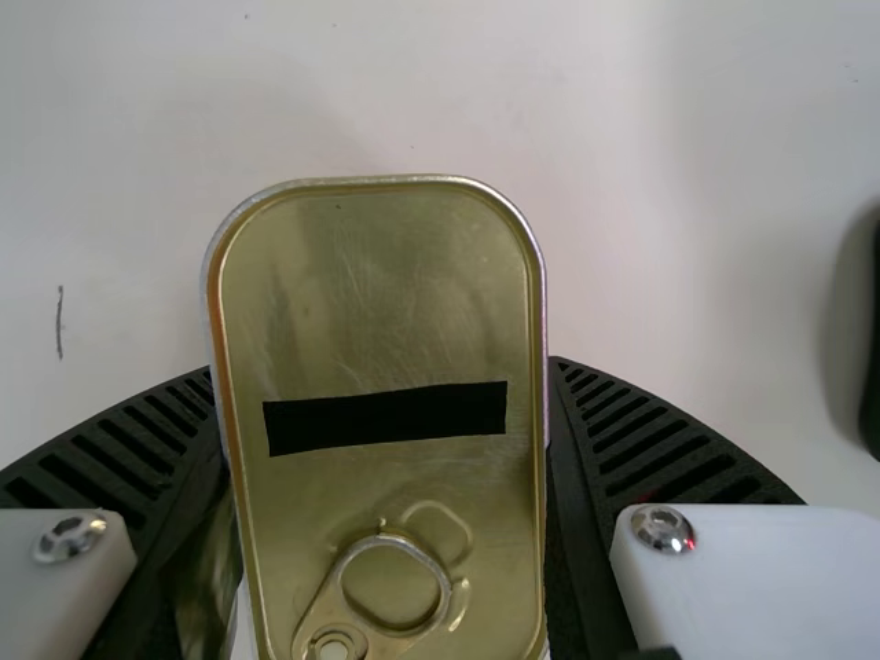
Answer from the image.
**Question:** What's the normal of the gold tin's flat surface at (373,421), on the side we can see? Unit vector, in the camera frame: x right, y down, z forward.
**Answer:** x=0.11, y=0.14, z=-0.98

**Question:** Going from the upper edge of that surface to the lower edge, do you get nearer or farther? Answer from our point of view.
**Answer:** Farther.

